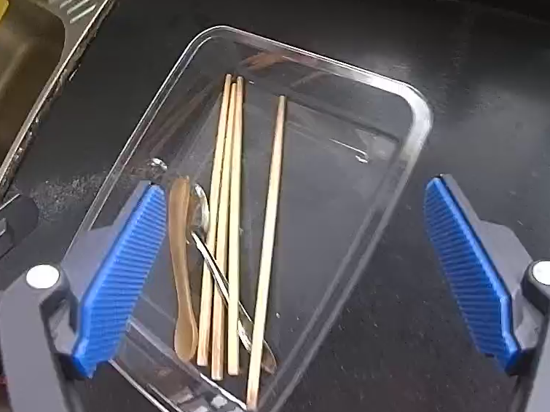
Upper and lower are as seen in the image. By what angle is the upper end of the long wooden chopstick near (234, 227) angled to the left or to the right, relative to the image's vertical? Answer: To the right by 1 degree.
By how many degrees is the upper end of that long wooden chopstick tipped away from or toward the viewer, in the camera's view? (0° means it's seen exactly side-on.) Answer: Away from the viewer by 14 degrees.
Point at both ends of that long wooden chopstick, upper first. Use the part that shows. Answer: (239, 76) and (234, 376)
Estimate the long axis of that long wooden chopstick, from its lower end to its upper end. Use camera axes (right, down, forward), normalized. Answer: (-0.01, -0.97, 0.26)
